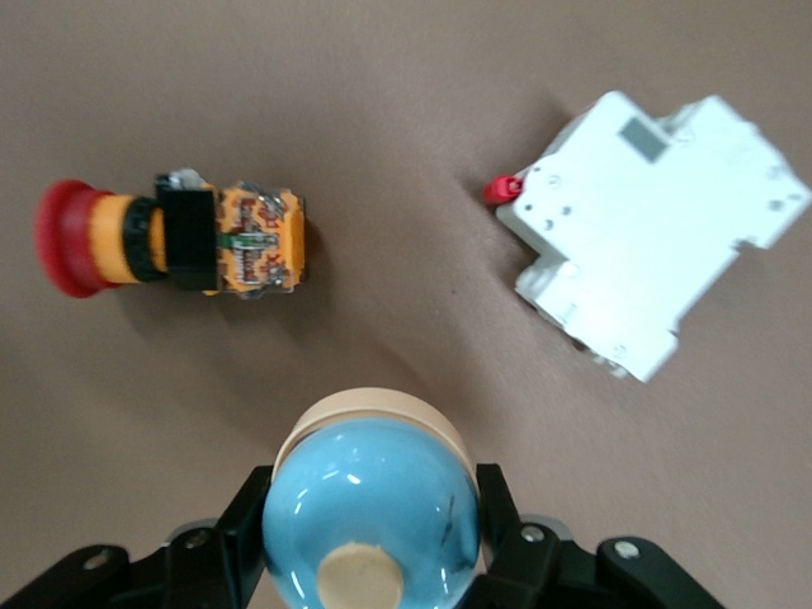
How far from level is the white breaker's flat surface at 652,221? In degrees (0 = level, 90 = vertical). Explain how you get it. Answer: Normal (right, down, forward): x=-0.02, y=0.14, z=-0.99
Up: x=-0.02, y=0.14, z=-0.99
Result: 0°
